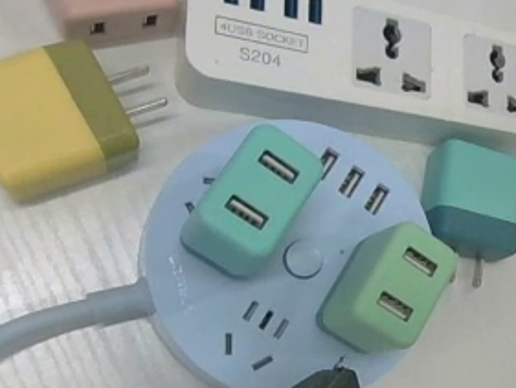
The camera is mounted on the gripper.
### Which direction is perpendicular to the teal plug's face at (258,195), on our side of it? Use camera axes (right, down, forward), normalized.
x=0.17, y=-0.25, z=-0.95

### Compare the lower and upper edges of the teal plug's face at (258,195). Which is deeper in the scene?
the upper edge

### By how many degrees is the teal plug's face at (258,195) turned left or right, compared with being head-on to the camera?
right by 10 degrees

